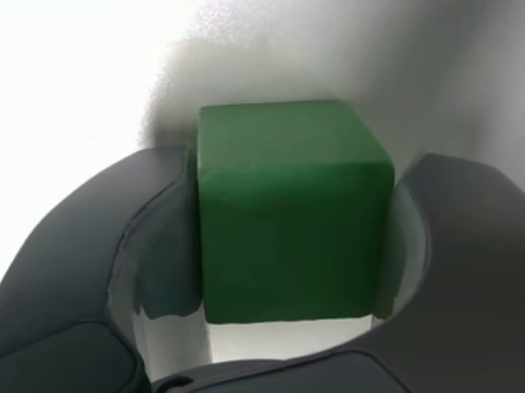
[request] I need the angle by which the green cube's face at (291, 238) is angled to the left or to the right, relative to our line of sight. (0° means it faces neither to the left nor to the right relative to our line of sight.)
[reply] Right by 10 degrees.
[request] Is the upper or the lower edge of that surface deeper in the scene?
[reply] Lower.
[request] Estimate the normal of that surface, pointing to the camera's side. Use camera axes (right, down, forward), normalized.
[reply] x=0.11, y=0.37, z=-0.92
